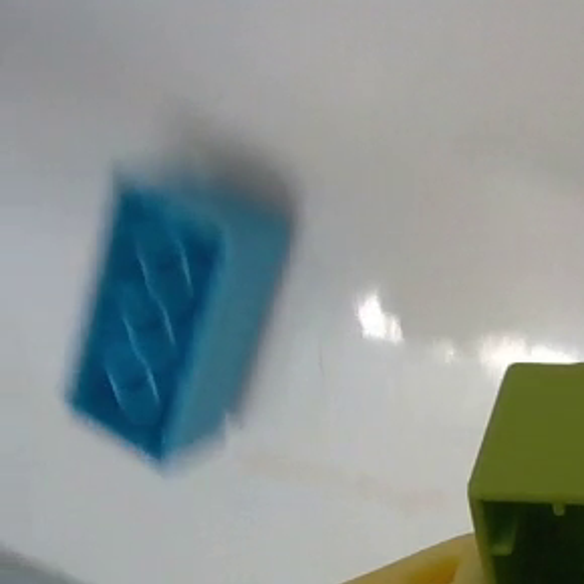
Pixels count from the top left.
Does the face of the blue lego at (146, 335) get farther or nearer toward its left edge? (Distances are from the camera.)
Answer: farther
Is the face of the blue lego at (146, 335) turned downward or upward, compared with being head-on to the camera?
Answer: downward
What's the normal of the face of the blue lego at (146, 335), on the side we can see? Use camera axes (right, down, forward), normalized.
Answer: (-0.54, 0.23, -0.81)
